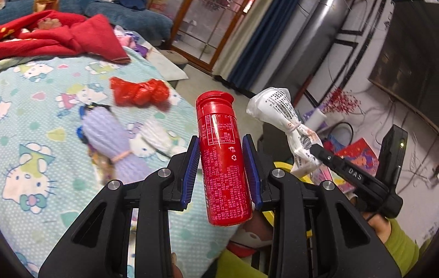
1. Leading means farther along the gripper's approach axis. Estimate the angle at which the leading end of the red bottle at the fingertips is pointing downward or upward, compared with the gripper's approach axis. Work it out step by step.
Ends: upper [211, 90]; lower [232, 225]
Axis, lower to upper (right, down, forward): x=-0.14, y=-0.95, z=0.27
Fingers: x=-0.01, y=-0.47, z=0.88
Result: 46 degrees upward
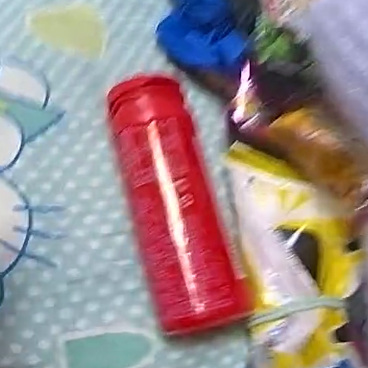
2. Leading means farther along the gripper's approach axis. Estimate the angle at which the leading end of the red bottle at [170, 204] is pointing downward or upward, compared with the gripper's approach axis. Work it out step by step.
Ends: upper [138, 76]; lower [205, 330]
Axis, lower to upper (right, down, forward): x=-0.25, y=-0.93, z=0.28
Fingers: x=-0.02, y=-0.65, z=0.76
Result: 32 degrees upward
